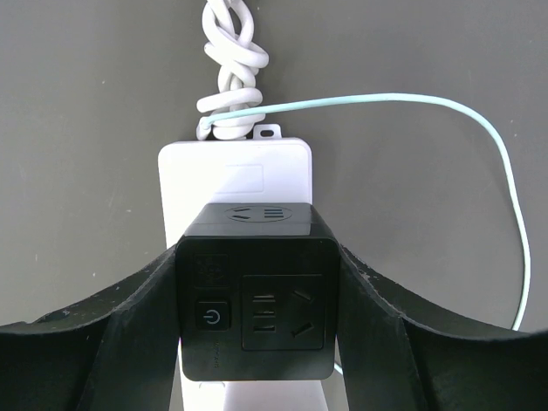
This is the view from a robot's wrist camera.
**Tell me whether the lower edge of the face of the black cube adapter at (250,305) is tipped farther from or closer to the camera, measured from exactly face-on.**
Farther

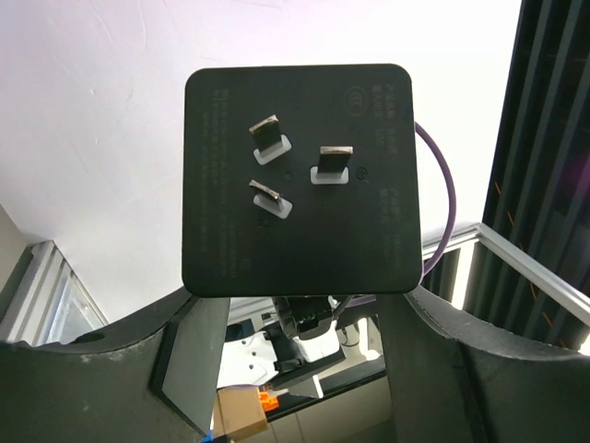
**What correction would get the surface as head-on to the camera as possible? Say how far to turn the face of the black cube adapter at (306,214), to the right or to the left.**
Turn it left by 2°

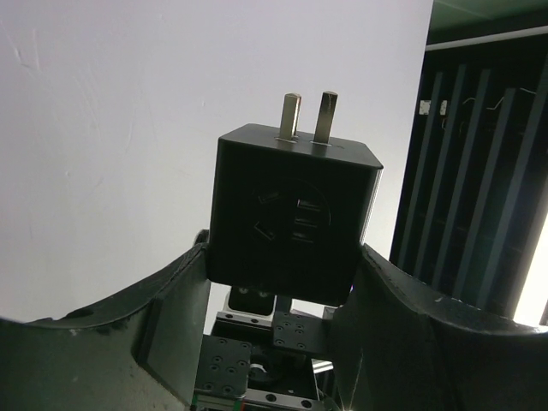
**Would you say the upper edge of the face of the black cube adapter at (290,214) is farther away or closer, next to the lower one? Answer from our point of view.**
Closer

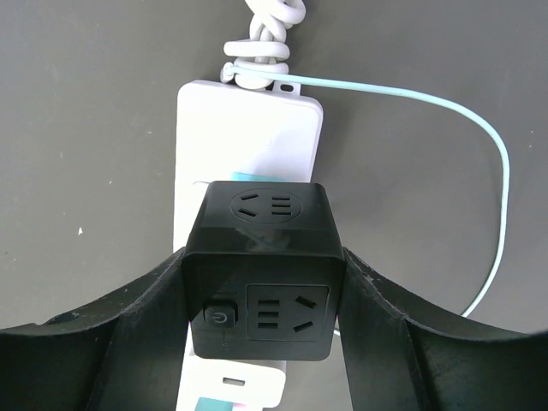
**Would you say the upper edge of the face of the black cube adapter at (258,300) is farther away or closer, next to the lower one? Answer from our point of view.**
Closer

